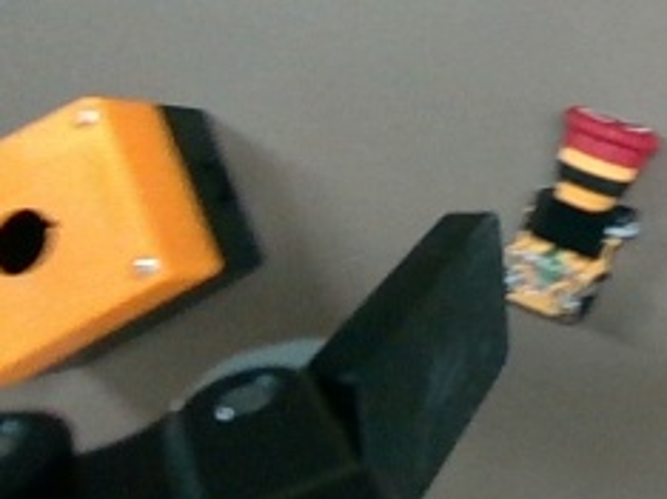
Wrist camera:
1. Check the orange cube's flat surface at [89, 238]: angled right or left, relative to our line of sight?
left
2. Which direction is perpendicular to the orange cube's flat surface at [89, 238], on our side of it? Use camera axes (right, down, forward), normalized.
[-0.42, 0.02, -0.91]
